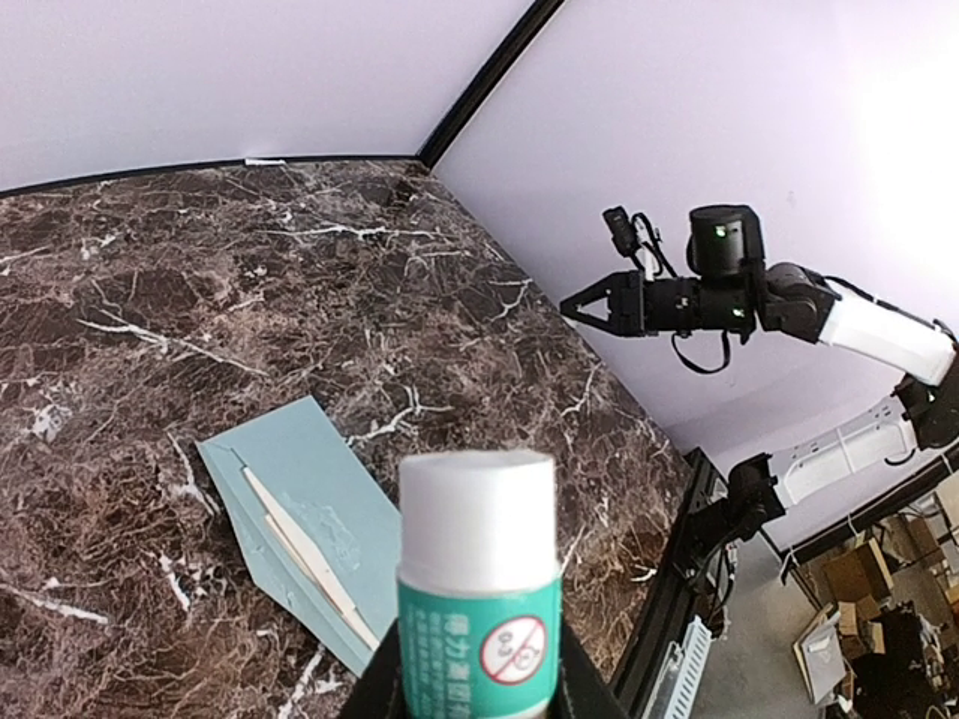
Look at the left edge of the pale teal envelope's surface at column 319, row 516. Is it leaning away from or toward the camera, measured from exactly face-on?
Toward the camera

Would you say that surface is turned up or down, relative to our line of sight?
Up

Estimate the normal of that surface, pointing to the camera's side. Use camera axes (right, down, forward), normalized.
x=0.57, y=-0.59, z=-0.58

